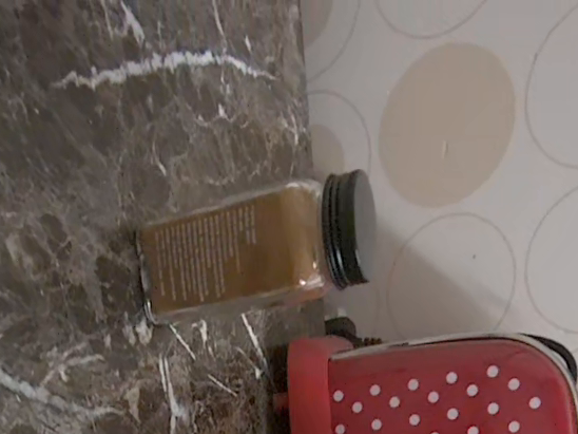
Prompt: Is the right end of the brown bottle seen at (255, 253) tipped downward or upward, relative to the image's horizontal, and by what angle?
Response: Up by 13 degrees.

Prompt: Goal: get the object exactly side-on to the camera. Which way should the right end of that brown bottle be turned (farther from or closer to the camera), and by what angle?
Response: Turn it farther from the camera by 19 degrees.

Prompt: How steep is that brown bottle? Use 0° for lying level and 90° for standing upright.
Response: 87 degrees.

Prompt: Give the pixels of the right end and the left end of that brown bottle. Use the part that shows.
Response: (375, 225) and (141, 279)

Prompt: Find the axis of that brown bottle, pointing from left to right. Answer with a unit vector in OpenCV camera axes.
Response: x=0.95, y=-0.16, z=-0.27

